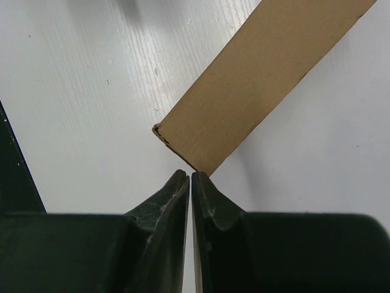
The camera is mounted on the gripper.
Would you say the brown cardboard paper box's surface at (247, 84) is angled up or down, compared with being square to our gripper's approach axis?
Up.
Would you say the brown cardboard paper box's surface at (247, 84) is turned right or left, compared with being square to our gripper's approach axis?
Left.
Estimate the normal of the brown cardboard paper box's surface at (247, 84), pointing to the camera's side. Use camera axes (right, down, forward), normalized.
[-0.19, 0.19, -0.96]
